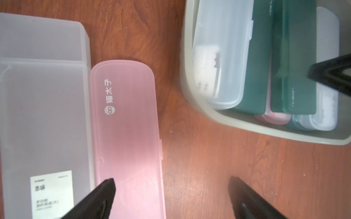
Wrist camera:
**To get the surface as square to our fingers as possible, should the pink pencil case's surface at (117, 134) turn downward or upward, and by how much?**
turn it down by 30 degrees

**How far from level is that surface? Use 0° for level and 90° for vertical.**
1 degree

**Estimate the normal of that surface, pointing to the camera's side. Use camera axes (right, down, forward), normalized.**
[0.37, -0.07, -0.92]

